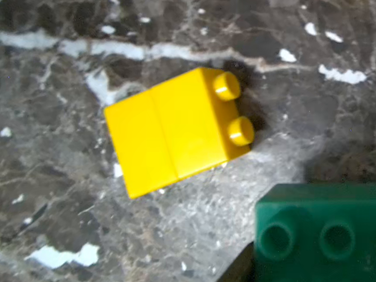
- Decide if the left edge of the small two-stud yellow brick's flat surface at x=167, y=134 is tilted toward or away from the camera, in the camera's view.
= away from the camera
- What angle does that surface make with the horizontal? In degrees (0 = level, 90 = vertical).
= 1 degree
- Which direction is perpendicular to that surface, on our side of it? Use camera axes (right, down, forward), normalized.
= (-0.60, 0.13, -0.79)
